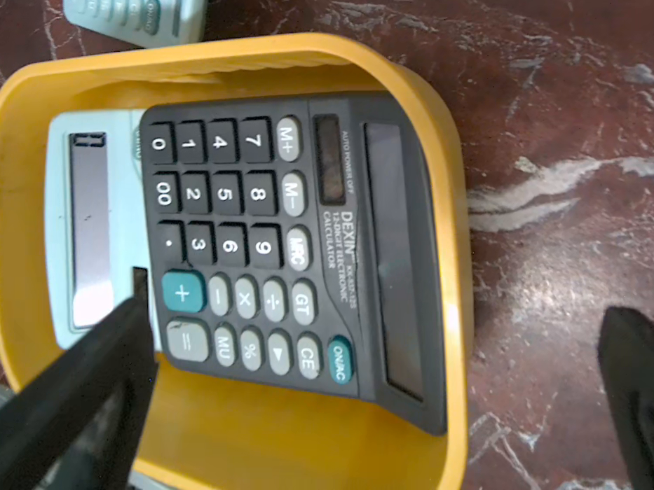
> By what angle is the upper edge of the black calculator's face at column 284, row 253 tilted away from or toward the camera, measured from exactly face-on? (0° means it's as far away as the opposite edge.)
toward by 25°
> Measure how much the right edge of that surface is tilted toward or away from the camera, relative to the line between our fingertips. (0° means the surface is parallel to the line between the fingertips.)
toward by 18°
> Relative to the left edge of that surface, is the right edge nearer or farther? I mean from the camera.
nearer
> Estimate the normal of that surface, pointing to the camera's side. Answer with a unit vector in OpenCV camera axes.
(-0.40, 0.36, -0.84)
